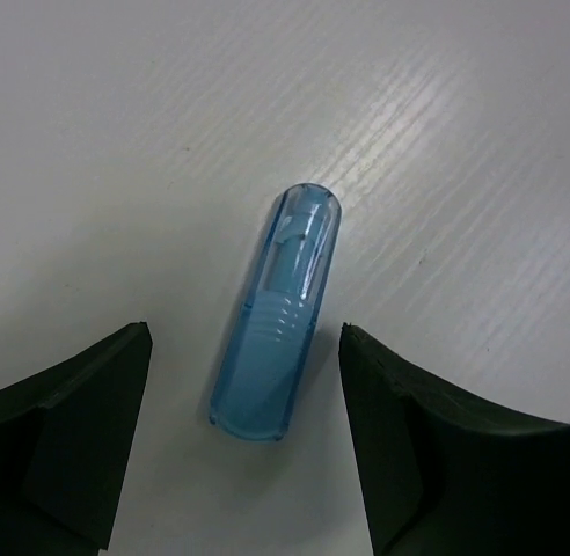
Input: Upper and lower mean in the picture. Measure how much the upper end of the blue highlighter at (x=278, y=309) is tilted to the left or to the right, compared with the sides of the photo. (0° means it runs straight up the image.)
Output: Right by 17 deg.
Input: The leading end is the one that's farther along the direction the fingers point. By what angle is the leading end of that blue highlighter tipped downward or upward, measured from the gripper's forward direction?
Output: Up by 39 deg.
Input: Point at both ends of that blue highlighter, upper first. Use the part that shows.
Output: (x=315, y=184) and (x=239, y=438)
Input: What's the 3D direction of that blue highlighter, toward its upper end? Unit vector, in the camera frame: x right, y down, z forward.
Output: (0.29, -0.96, 0.04)
